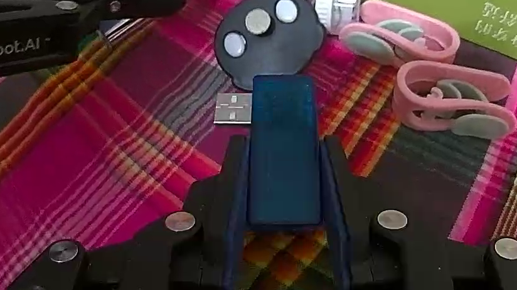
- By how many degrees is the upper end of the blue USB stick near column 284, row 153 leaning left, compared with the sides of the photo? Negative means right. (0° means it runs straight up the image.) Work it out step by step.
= Ends: upper column 286, row 73; lower column 282, row 232
Result: -1
